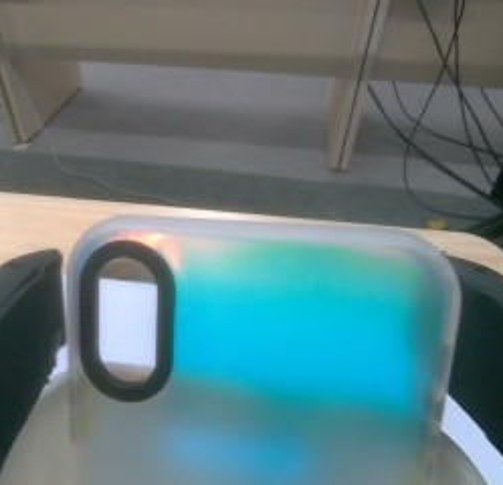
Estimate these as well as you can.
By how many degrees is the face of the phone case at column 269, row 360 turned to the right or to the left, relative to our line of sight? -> right by 4 deg
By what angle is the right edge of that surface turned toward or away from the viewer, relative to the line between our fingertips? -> toward by 5 deg
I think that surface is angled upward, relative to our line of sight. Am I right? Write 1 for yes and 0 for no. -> 0
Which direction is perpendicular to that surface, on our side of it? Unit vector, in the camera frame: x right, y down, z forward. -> x=0.03, y=0.20, z=-0.98
